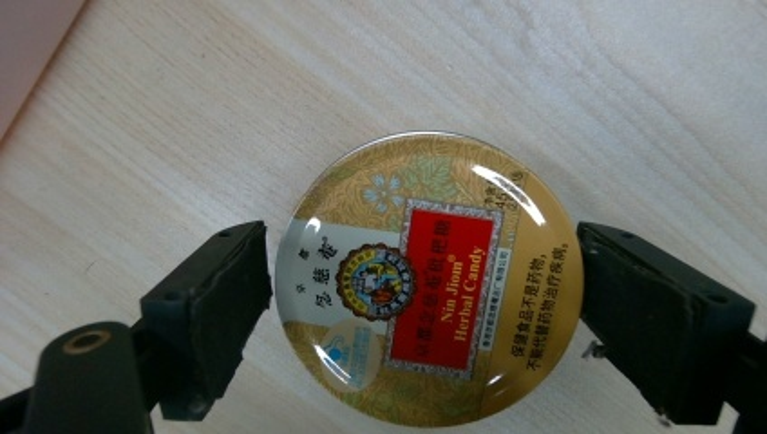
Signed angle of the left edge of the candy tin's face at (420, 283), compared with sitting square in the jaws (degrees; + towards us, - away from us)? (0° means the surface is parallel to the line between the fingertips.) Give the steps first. Normal (right, down, forward): [-0.06, 0.17, -0.98]
Line between the fingertips: [1.00, 0.01, 0.01]
Result: -4
